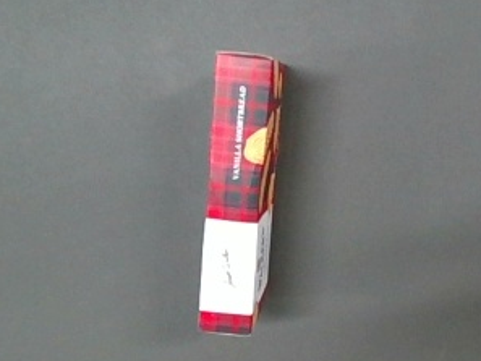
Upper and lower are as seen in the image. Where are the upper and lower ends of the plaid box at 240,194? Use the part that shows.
253,54 and 227,333

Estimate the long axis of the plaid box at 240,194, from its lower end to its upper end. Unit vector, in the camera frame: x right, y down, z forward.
(0.10, -0.99, -0.13)

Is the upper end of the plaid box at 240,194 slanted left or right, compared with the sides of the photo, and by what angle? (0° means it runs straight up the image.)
5° right

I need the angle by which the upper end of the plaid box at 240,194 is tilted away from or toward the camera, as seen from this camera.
9° toward the camera

